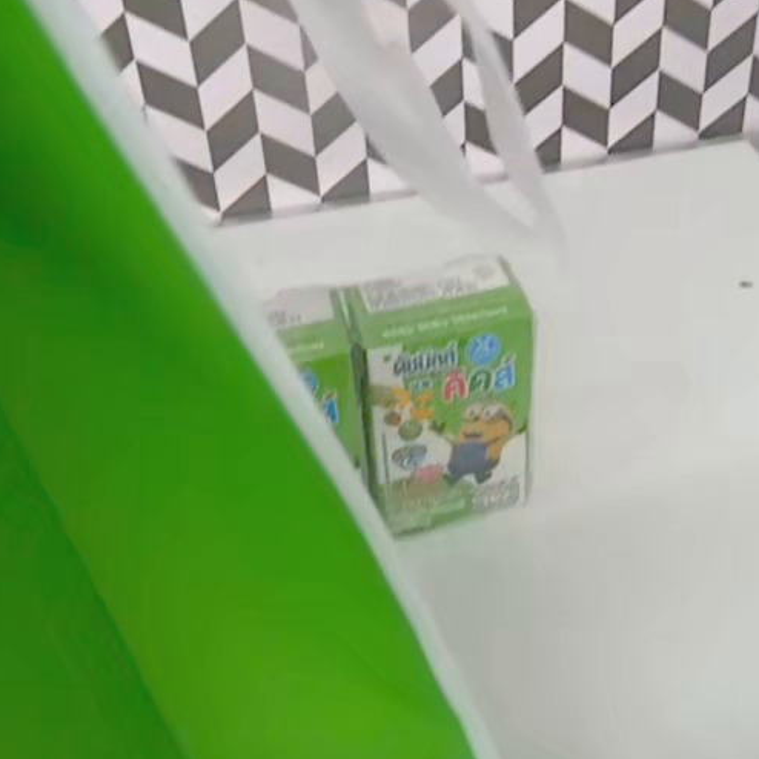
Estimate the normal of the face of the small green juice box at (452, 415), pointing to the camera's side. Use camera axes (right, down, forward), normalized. x=0.42, y=0.46, z=-0.78
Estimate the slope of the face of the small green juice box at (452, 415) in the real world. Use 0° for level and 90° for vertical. 85 degrees
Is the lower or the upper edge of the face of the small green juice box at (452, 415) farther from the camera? lower
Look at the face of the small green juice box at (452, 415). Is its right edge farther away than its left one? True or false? true
